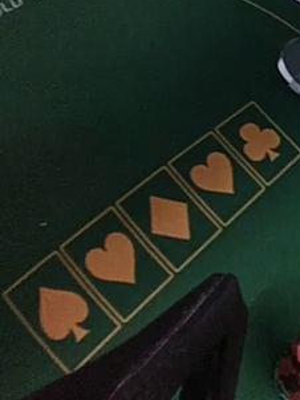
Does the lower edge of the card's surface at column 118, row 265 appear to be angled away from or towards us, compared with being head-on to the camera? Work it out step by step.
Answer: Normal (right, down, forward): [0.12, -0.35, -0.93]
Result: towards us
